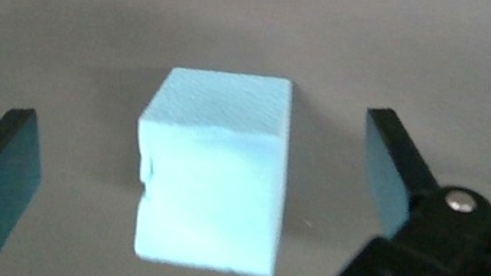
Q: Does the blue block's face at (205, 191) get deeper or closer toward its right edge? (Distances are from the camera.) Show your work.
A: Normal (right, down, forward): [-0.14, 0.42, -0.90]
Result: Closer.
